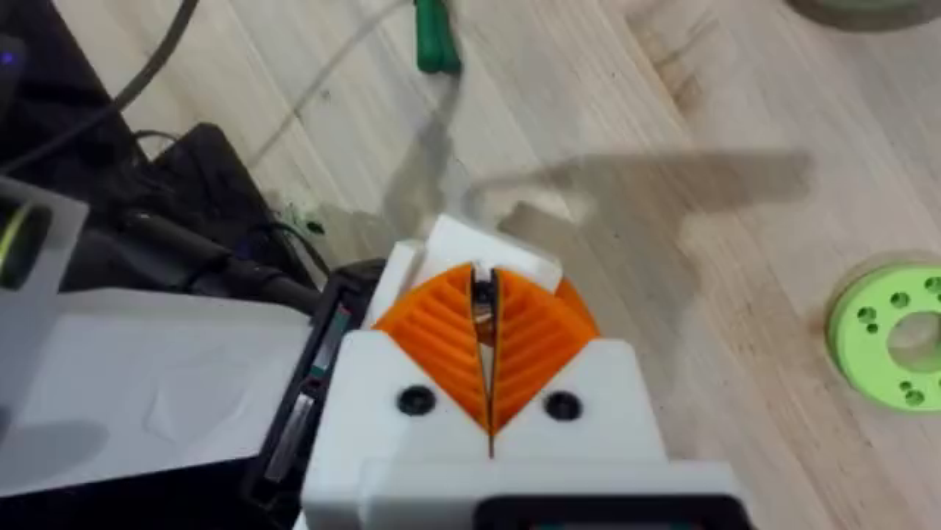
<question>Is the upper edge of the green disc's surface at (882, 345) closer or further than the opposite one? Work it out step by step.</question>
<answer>Normal (right, down, forward): [-0.25, 0.14, -0.96]
Result: Closer</answer>
